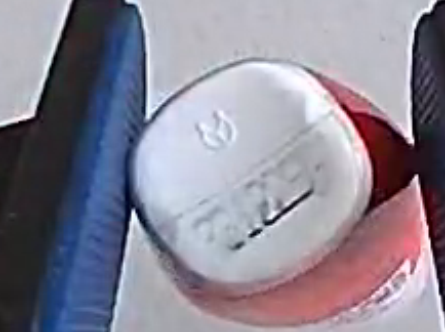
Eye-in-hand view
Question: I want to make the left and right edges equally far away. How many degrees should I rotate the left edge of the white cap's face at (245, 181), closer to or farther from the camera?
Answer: turn it closer to the camera by 6 degrees

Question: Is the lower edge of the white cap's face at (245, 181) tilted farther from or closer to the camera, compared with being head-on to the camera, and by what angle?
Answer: closer to the camera by 6 degrees

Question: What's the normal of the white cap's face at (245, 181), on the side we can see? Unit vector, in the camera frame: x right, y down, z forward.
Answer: x=-0.12, y=-0.12, z=-0.99

